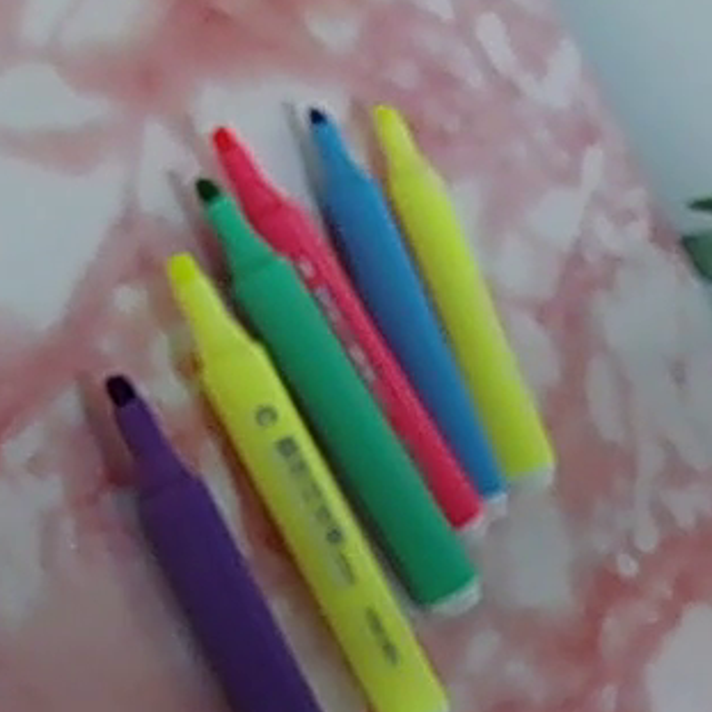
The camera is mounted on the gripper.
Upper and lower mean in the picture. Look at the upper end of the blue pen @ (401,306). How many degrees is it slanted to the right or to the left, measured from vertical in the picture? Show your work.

Ends: upper (308,112); lower (495,502)
Result: 26° left.

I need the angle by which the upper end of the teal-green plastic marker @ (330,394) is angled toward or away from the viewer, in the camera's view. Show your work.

Ends: upper (203,178); lower (458,612)
Axis, lower to upper (right, down, forward): [-0.50, -0.86, -0.07]
Result: 5° toward.

